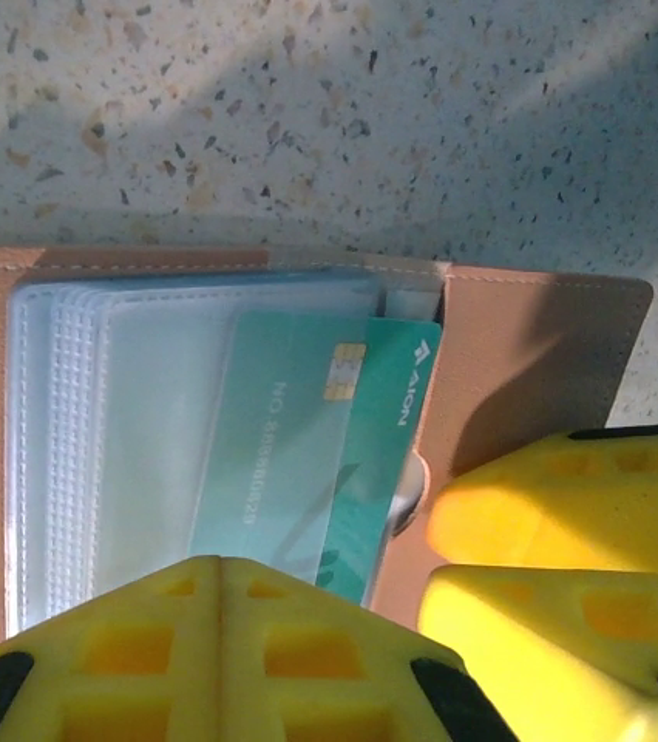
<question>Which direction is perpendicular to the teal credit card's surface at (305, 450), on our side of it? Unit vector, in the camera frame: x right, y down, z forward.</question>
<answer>[0.68, 0.30, -0.67]</answer>
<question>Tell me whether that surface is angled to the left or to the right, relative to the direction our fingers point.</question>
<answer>Right.</answer>
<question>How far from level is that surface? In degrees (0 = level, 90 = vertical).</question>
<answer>2 degrees.</answer>
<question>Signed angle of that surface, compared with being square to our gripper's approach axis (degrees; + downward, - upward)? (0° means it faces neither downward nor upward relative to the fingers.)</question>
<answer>-6</answer>
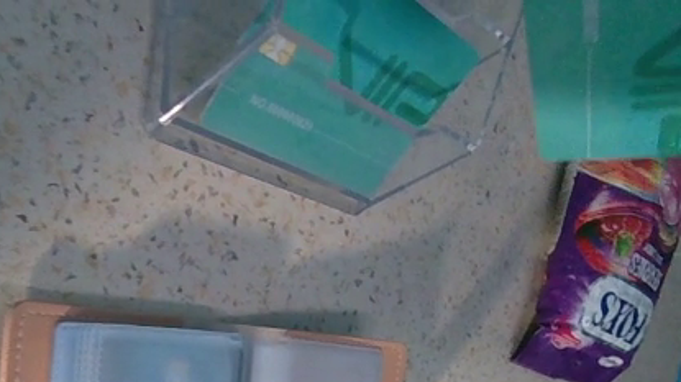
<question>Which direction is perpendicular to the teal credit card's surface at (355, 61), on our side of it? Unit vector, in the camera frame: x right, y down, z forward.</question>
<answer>[0.54, 0.57, -0.62]</answer>
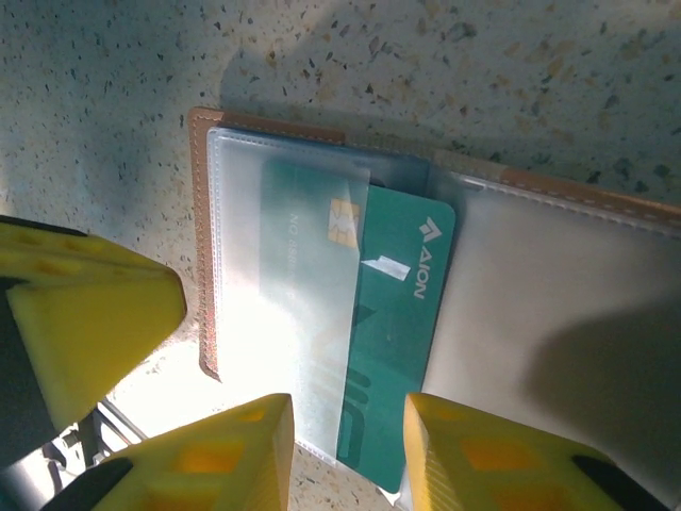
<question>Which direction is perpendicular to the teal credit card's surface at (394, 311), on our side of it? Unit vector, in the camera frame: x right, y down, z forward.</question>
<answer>[-0.52, 0.29, -0.81]</answer>
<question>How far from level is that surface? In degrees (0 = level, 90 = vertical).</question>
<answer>3 degrees.</answer>
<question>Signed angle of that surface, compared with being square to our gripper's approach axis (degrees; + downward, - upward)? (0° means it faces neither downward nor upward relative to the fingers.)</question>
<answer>-7</answer>
